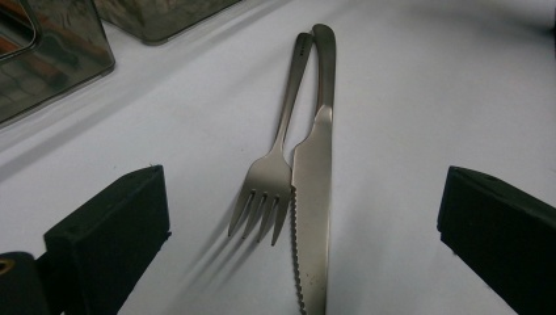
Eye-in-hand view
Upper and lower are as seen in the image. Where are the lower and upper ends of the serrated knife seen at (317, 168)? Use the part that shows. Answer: (303, 313) and (330, 25)
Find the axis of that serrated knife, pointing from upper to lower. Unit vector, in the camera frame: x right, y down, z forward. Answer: [-0.16, 0.79, -0.60]
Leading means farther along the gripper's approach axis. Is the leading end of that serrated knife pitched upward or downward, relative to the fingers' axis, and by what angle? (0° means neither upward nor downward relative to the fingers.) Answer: 35 degrees upward
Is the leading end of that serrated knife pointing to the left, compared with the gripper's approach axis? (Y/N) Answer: N
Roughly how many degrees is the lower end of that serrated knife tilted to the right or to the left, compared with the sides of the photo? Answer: 5 degrees to the left
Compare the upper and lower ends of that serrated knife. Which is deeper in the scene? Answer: the upper end
